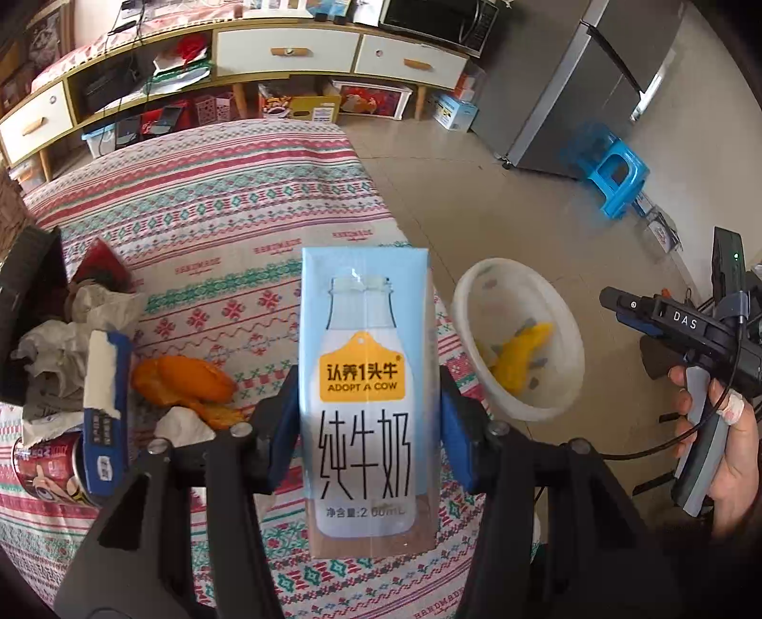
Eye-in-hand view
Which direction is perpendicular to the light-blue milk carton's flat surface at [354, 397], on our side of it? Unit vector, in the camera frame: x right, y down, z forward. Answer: [0.15, -0.25, -0.96]
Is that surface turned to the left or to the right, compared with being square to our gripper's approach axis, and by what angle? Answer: to the right by 6 degrees
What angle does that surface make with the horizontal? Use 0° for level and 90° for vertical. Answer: 16 degrees
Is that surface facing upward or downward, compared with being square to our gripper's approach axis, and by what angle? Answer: upward by 32 degrees
